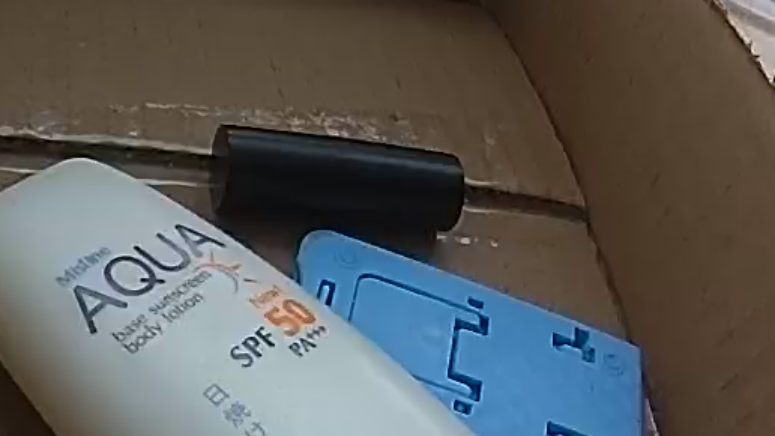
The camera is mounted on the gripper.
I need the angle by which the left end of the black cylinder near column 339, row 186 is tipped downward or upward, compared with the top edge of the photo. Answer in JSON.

{"direction": "up", "degrees": 9}

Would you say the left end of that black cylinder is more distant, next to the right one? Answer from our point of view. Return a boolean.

false

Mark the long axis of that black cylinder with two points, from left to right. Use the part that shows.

column 209, row 167 and column 467, row 208

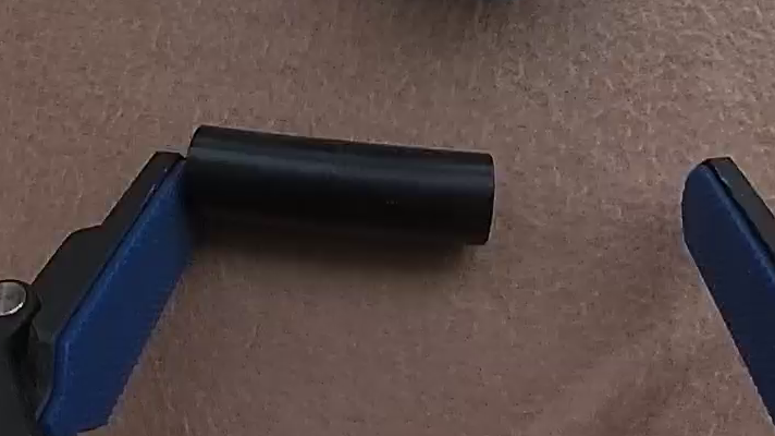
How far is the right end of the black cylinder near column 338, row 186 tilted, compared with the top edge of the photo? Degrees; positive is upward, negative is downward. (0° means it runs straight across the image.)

-8

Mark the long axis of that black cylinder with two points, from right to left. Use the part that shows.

column 494, row 203 and column 184, row 162

